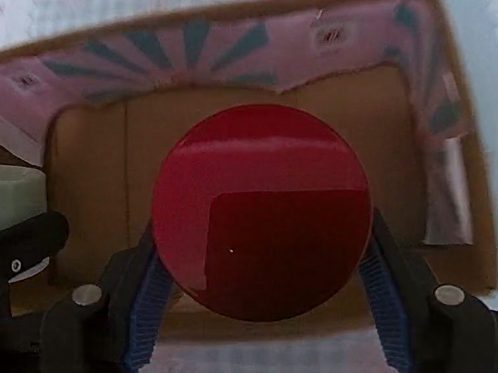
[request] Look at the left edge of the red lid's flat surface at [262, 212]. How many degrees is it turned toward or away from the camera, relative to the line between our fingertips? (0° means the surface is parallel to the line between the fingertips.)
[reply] 1° away from the camera
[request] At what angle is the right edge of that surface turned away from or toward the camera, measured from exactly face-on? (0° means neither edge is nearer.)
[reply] 1° toward the camera
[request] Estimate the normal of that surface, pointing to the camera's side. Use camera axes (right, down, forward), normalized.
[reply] (-0.05, -0.05, -1.00)
